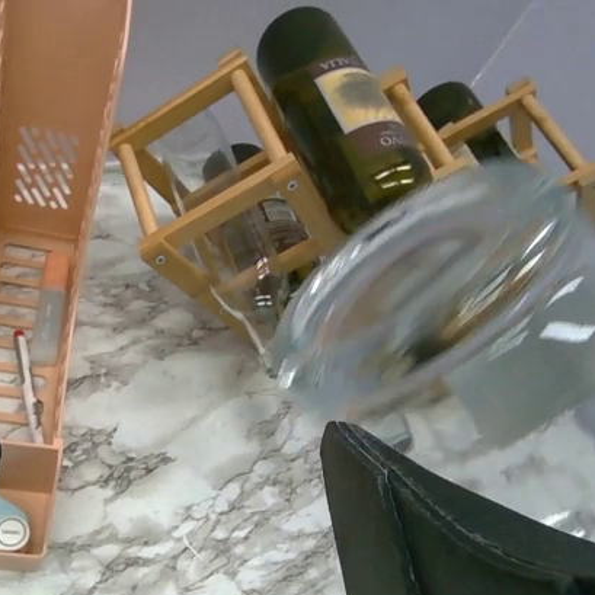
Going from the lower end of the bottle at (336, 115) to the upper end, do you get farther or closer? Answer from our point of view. Farther.
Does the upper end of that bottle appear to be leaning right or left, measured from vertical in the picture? Left.
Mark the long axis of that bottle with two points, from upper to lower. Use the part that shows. (275, 19) and (393, 206)
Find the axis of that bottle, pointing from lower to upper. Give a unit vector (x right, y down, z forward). x=-0.39, y=-0.80, z=0.46
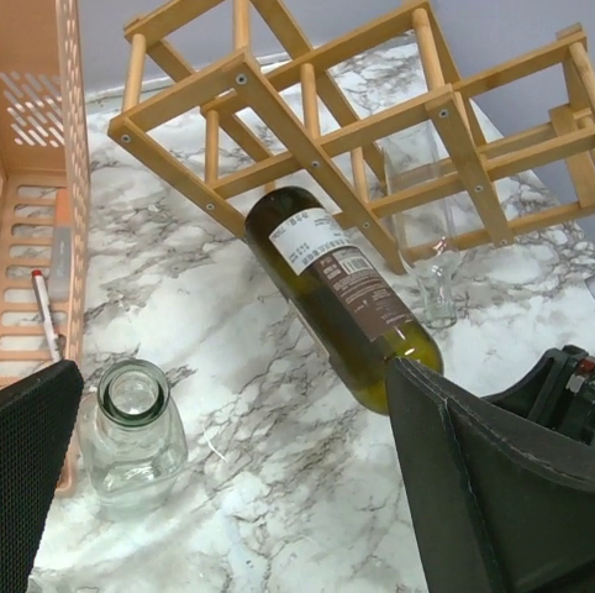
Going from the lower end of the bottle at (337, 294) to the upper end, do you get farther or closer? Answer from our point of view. Farther.
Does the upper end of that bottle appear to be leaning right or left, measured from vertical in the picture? Left.
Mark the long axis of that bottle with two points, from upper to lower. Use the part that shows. (266, 194) and (410, 398)
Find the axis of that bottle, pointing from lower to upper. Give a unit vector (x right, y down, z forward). x=-0.51, y=-0.77, z=0.39
